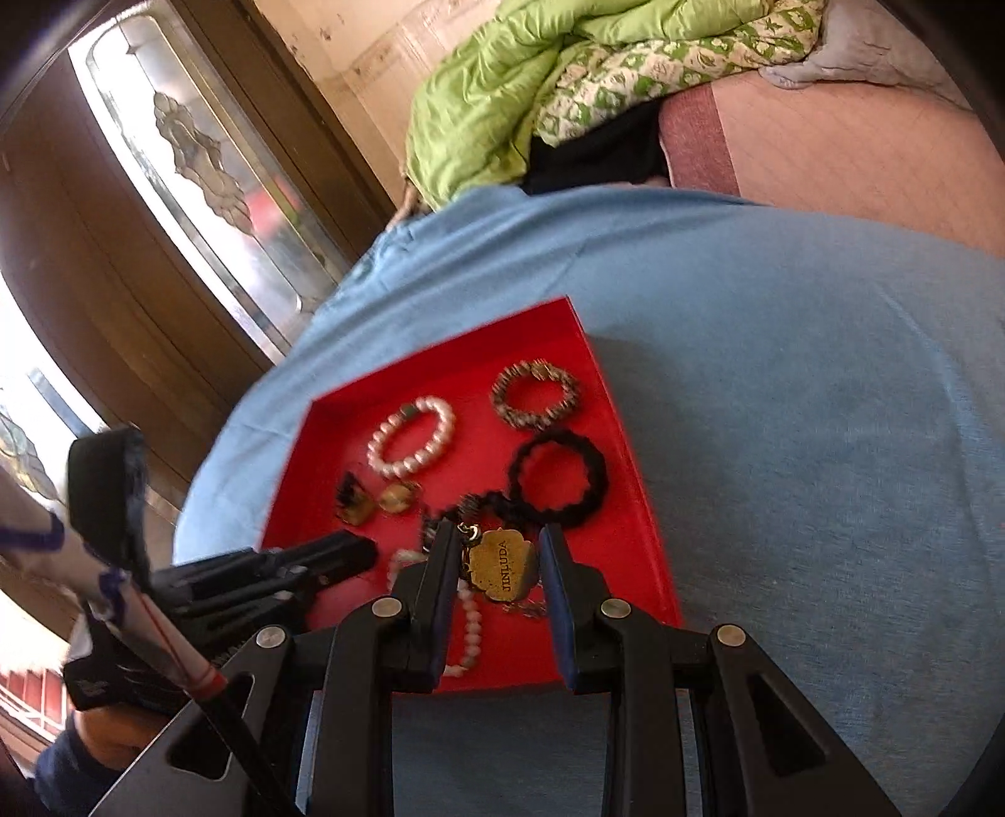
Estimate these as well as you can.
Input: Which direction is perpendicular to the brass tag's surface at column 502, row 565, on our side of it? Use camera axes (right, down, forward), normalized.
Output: x=-0.05, y=-0.61, z=-0.79
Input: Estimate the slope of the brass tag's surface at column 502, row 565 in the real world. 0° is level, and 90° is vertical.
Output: 21 degrees
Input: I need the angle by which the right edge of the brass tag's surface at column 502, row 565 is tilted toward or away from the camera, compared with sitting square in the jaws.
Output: toward by 4 degrees
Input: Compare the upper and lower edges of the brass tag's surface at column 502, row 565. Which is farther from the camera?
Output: upper
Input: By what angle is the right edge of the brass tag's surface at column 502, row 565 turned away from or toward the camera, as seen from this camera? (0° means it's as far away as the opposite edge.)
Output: toward by 3 degrees
